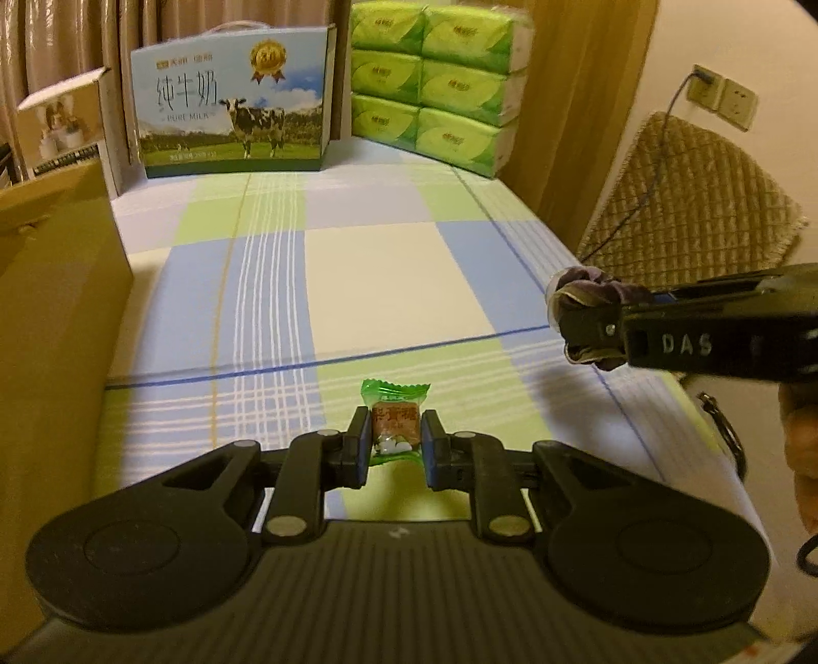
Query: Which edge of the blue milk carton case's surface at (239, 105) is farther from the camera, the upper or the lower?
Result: The lower edge
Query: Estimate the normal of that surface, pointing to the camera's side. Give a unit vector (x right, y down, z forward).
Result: [0.10, 0.72, -0.69]
